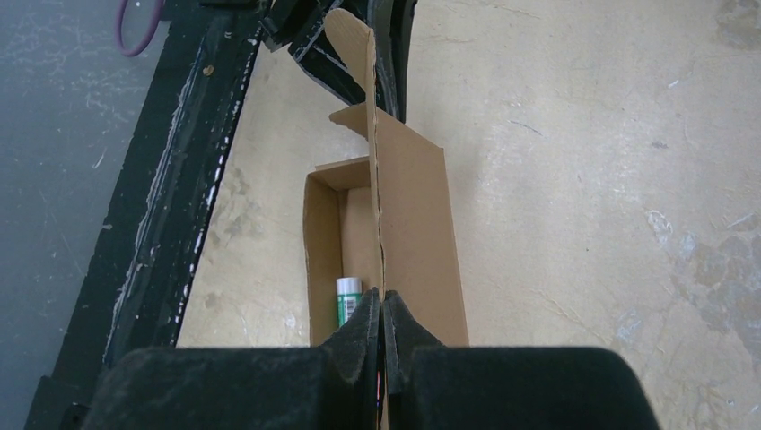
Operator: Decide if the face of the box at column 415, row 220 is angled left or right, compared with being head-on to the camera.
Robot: right
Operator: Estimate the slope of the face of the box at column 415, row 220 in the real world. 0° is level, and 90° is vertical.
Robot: 71 degrees
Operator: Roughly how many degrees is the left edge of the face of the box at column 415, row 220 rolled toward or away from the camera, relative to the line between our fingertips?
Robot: toward the camera by 59 degrees
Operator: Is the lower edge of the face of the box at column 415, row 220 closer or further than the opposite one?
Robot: closer
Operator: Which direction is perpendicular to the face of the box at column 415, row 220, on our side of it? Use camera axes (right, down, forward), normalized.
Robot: [0.85, -0.19, -0.49]
